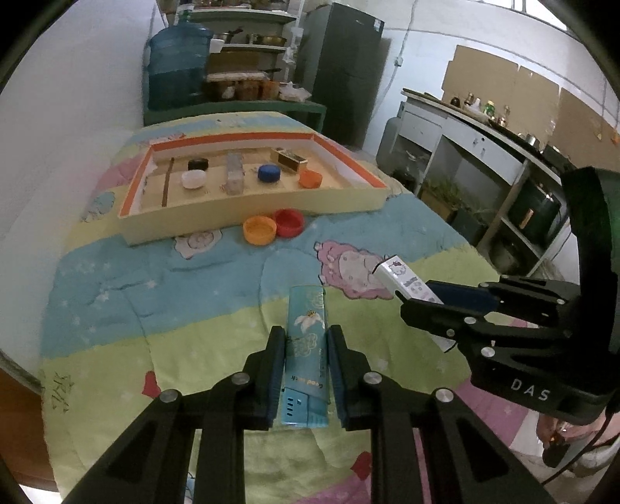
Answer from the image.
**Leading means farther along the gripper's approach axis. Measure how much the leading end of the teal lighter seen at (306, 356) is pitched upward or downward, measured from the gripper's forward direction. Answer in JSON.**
{"direction": "up", "degrees": 39}

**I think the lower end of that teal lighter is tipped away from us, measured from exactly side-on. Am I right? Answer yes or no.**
No

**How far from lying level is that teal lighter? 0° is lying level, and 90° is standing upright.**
7 degrees

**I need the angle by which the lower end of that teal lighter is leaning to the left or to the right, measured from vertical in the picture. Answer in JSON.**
{"direction": "right", "degrees": 1}

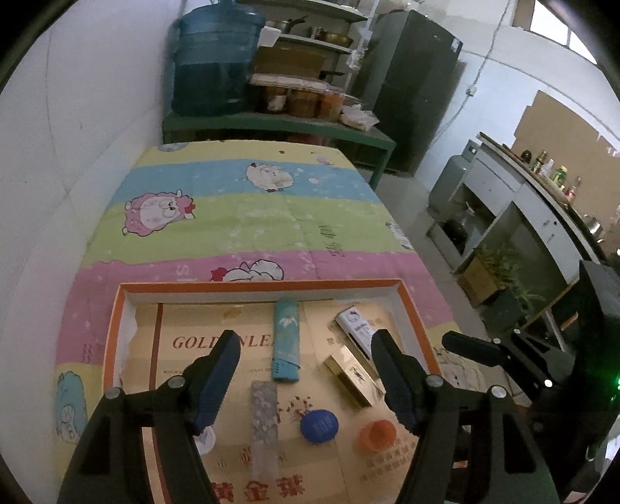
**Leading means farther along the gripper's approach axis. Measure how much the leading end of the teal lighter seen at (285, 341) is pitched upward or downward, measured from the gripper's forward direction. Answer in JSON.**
{"direction": "up", "degrees": 31}

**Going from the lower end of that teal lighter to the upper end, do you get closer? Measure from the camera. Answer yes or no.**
No

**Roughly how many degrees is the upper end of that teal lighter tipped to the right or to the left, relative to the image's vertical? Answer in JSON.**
{"direction": "right", "degrees": 1}

